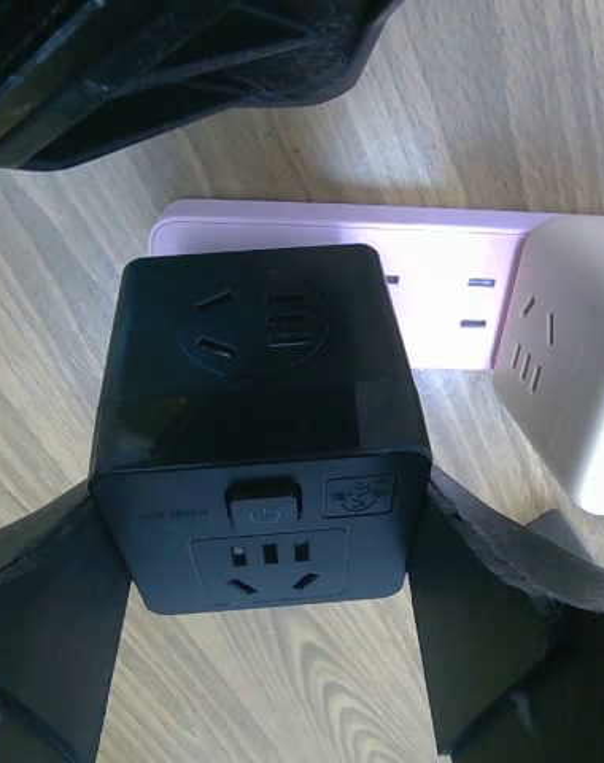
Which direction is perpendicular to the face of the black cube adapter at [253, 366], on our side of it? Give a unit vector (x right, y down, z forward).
x=-0.03, y=-0.65, z=-0.76

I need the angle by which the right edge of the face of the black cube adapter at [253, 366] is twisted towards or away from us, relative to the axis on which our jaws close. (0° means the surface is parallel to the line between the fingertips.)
1° towards

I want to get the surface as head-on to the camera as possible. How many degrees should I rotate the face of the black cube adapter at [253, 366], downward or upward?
turn it 42° down

